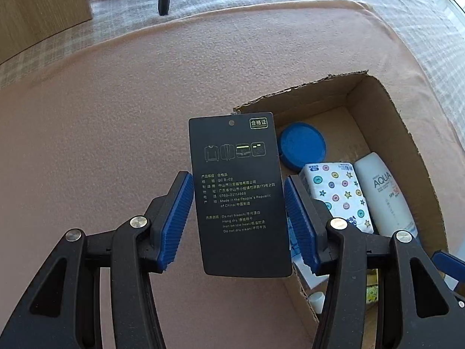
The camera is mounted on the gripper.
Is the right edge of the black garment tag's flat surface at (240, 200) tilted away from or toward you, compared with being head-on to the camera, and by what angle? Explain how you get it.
Normal (right, down, forward): x=0.02, y=-0.04, z=-1.00
Result: Away from me by 3 degrees
